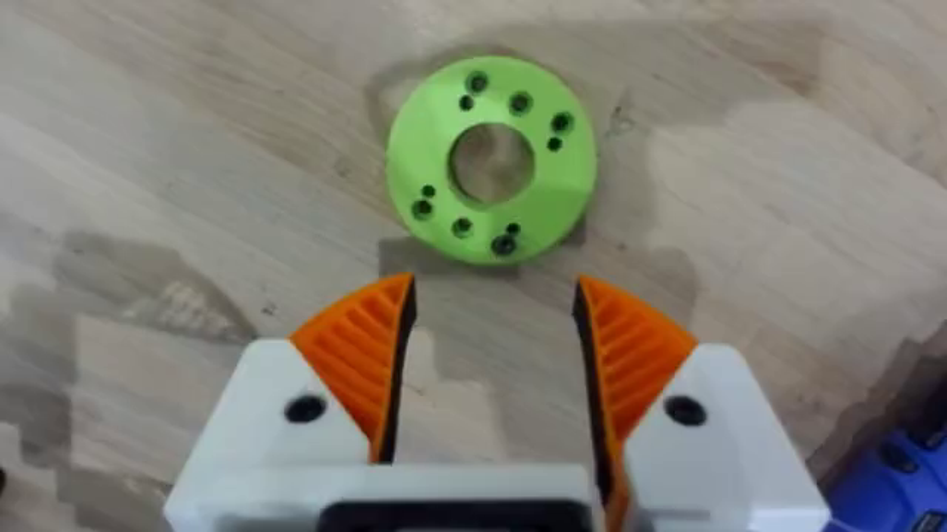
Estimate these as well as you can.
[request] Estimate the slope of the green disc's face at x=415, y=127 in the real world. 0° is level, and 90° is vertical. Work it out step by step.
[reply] Normal (right, down, forward): (-0.05, 0.32, -0.95)
Up: (-0.05, 0.32, -0.95)
Result: 0 degrees.
